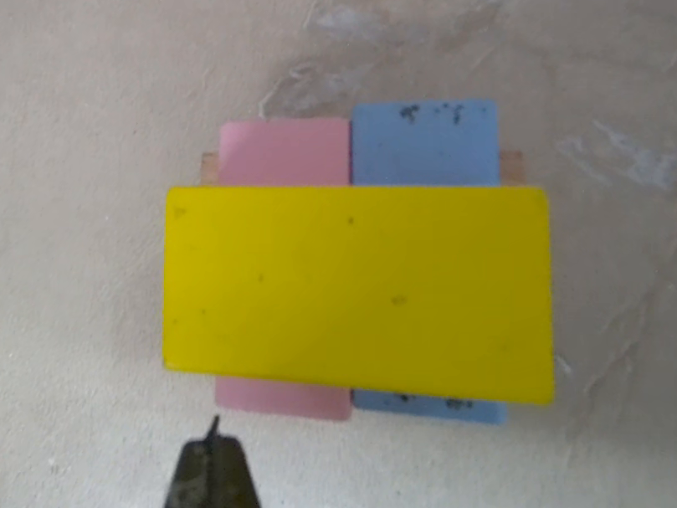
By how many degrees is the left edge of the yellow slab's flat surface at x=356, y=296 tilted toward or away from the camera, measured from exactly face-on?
0 degrees
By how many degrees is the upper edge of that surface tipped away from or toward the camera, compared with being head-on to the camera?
6 degrees toward
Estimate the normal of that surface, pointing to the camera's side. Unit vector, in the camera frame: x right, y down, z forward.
x=-0.03, y=0.04, z=-1.00
